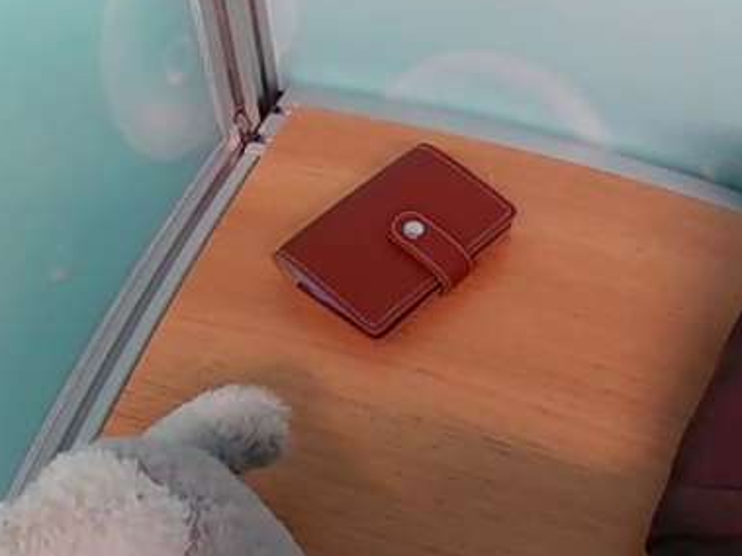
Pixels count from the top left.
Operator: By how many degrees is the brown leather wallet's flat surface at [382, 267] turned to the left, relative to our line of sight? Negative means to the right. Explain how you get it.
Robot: Normal (right, down, forward): x=-0.06, y=-0.57, z=-0.82
Result: 4
